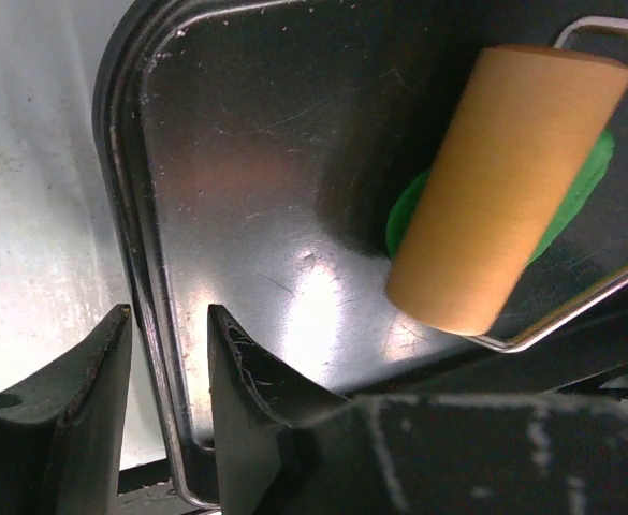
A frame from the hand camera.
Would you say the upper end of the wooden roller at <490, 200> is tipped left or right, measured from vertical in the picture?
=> right
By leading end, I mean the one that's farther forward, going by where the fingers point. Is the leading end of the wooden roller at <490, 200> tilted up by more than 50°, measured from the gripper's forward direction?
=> yes
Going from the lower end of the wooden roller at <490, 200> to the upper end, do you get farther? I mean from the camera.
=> no
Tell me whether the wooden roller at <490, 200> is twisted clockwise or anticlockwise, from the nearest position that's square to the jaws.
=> clockwise
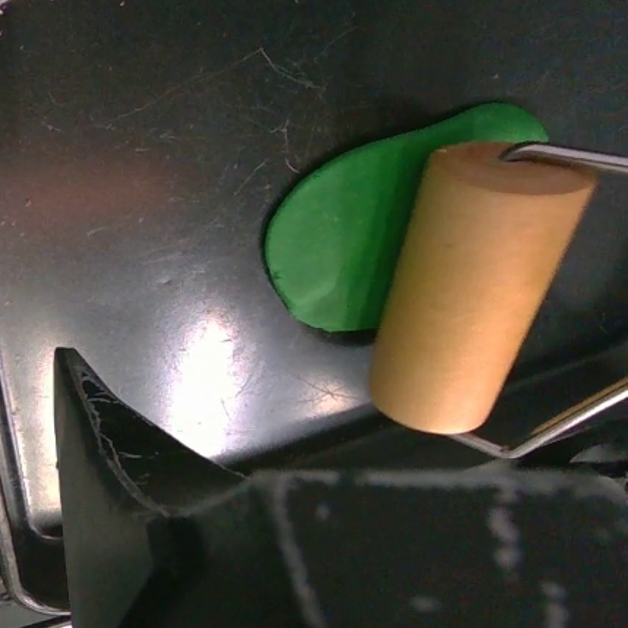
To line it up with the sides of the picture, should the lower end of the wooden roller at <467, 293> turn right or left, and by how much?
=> turn it right by 16°
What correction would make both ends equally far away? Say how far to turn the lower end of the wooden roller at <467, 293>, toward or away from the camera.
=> turn it toward the camera by 32°
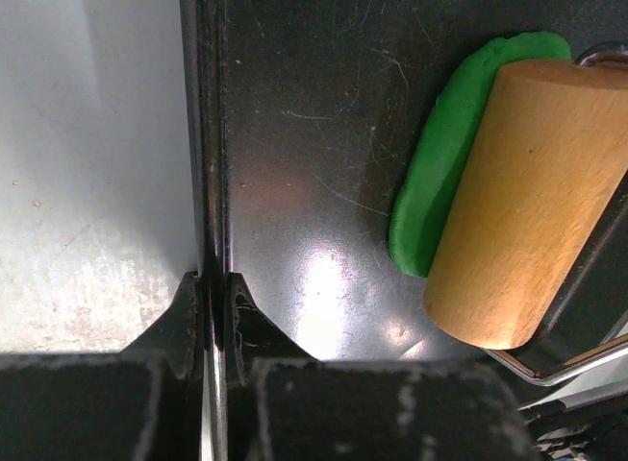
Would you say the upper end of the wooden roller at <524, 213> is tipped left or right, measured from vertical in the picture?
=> right
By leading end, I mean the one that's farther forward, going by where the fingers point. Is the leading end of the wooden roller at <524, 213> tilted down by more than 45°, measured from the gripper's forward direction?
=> no
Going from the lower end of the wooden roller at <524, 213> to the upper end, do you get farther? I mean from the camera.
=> no
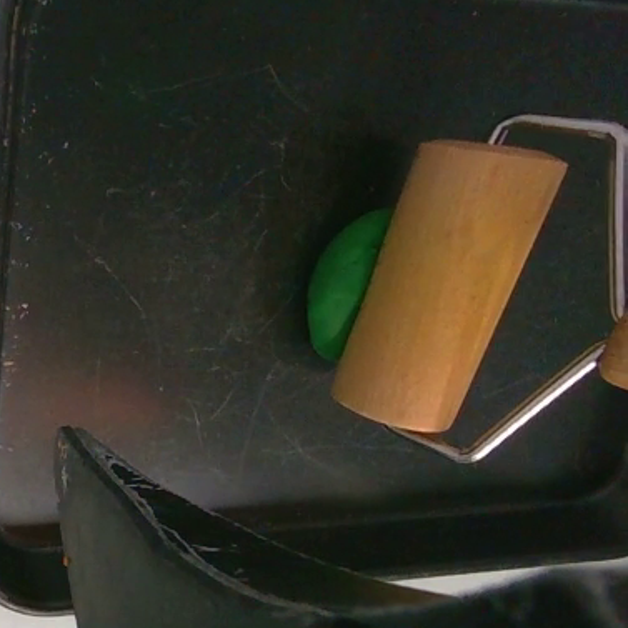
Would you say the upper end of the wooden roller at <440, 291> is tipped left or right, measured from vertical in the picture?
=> right
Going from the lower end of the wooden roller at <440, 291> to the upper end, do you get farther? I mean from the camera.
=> no
